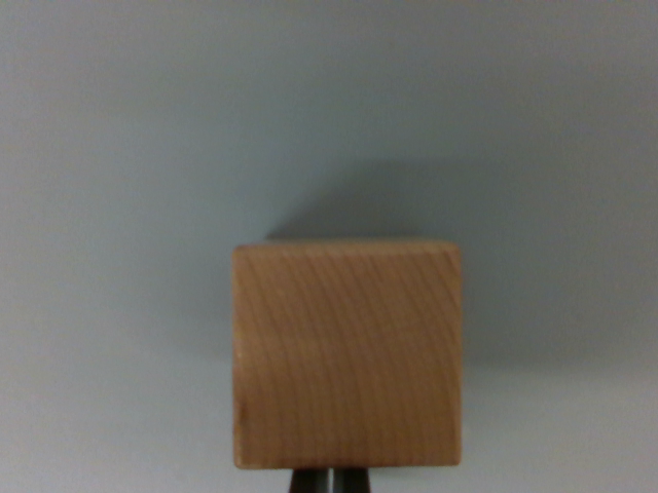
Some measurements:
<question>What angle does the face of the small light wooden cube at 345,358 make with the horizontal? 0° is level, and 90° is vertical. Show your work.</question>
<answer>Normal (right, down, forward): x=-0.02, y=0.06, z=-1.00
Up: x=0.00, y=0.05, z=-1.00
Result: 1°</answer>
